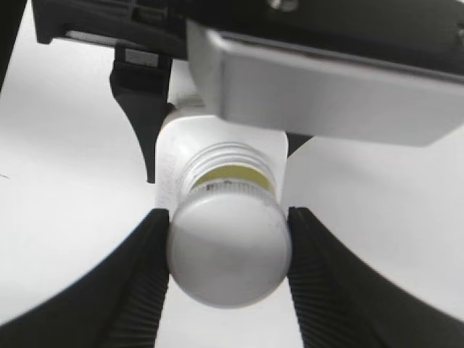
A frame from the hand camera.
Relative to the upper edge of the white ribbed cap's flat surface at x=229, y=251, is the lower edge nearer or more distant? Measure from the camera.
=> more distant
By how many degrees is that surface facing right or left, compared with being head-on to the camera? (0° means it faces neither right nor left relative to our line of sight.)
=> 0 degrees
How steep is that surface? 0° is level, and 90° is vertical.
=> 9 degrees
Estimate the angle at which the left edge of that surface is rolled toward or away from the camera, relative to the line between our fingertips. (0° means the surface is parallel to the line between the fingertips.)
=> away by 1 degree
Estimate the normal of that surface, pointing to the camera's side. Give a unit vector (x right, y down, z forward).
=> [0.01, 0.18, -0.98]
